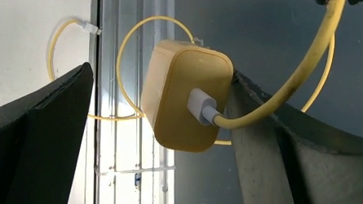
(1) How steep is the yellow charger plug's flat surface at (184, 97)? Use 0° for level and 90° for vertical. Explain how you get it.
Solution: Normal (right, down, forward): [0.19, 0.30, -0.93]
Up: [0.38, 0.10, -0.92]
Result: 16°
